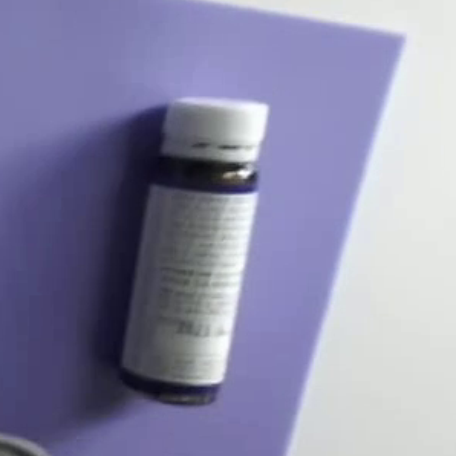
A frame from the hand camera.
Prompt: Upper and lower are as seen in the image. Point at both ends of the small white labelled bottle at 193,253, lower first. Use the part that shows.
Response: 169,402 and 218,99

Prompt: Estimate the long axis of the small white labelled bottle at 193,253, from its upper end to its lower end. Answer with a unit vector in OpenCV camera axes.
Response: [-0.13, 0.98, 0.13]

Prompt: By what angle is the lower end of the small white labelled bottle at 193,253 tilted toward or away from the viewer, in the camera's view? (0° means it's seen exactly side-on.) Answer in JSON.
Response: {"direction": "away", "degrees": 9}

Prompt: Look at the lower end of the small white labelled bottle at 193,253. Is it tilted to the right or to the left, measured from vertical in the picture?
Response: Left

